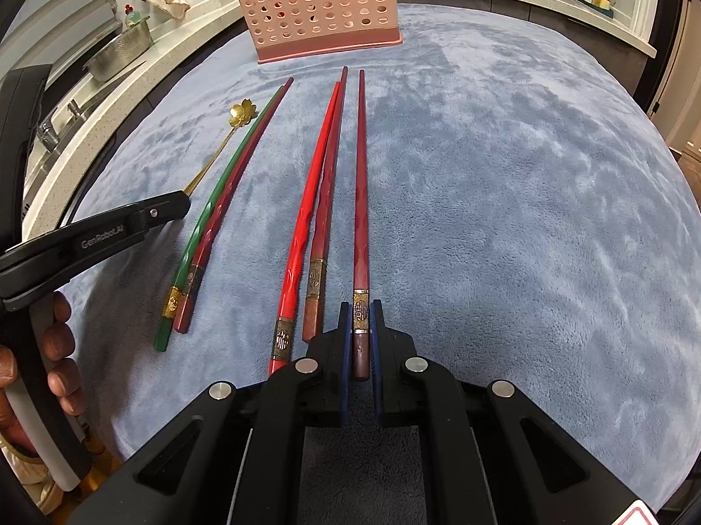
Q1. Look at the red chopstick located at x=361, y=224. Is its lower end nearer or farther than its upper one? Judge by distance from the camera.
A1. nearer

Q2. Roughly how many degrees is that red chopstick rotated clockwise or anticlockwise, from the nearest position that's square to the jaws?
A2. 0°

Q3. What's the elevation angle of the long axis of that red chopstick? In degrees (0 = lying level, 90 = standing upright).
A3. 0°

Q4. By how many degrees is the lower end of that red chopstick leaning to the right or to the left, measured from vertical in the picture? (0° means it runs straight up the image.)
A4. 0°

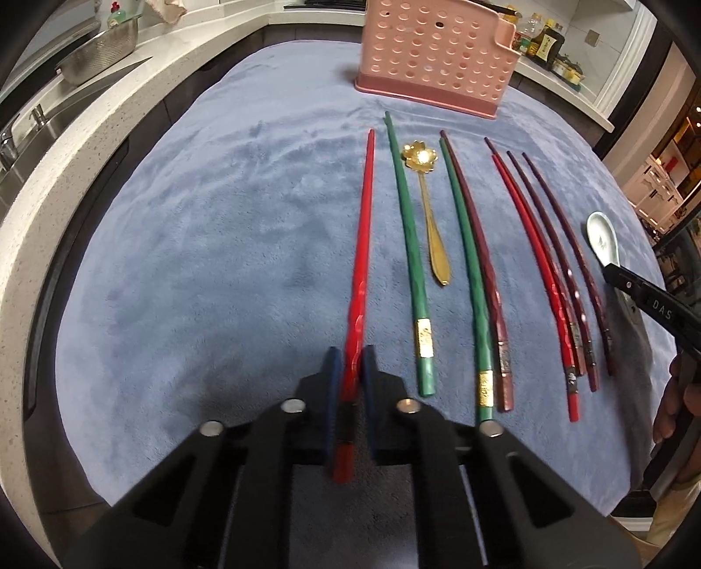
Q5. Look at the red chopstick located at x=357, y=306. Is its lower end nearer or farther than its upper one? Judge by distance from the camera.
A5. nearer

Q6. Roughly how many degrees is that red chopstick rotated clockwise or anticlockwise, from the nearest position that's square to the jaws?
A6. 7° clockwise

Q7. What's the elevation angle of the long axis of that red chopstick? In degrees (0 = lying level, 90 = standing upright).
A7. 1°

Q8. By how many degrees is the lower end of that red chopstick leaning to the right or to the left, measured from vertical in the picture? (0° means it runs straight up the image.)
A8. 5° to the left

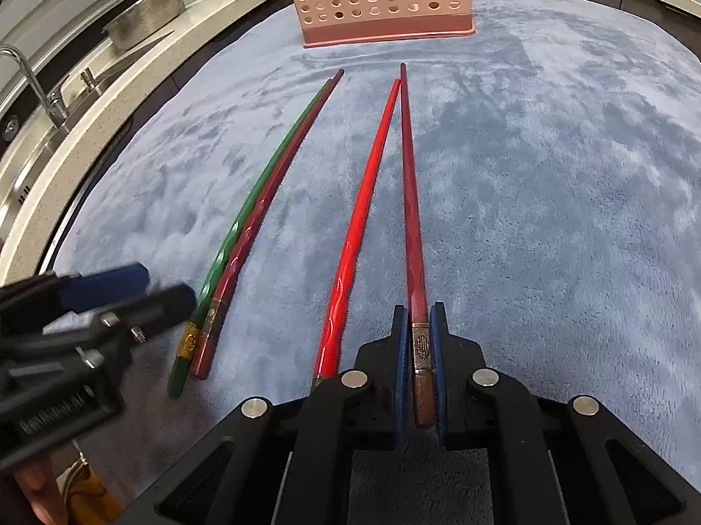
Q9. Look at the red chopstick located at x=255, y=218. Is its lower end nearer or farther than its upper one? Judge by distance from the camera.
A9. nearer

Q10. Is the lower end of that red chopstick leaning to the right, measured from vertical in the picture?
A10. no

